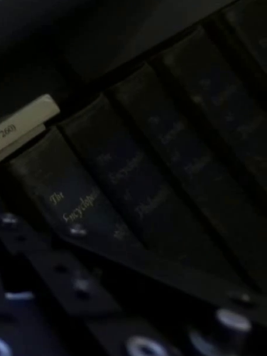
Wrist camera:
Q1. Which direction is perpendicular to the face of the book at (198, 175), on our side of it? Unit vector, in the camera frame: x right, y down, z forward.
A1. [0.67, -0.17, -0.72]

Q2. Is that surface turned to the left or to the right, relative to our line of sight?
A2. right

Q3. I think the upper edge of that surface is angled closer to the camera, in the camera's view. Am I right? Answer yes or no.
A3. no

